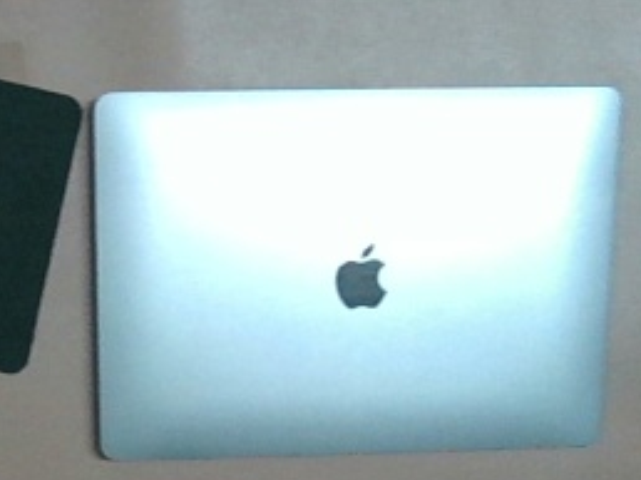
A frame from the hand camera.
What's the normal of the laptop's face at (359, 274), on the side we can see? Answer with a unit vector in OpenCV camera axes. (0.28, 0.02, -0.96)
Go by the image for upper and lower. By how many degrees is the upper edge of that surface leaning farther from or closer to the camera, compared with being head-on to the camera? 3 deg closer
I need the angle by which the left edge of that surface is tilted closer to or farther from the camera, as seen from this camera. 19 deg closer
